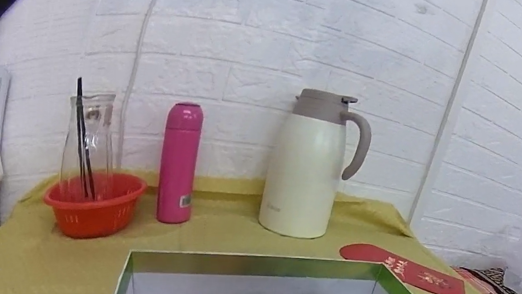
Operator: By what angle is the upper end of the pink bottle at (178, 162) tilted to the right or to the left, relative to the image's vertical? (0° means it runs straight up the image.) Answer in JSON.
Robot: {"direction": "right", "degrees": 8}
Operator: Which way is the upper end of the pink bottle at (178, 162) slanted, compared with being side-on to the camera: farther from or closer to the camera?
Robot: closer
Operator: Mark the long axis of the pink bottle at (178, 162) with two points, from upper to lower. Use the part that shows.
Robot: (188, 103) and (172, 223)
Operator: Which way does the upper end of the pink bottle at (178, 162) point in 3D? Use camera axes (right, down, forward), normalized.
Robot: x=0.17, y=-0.98, z=-0.07
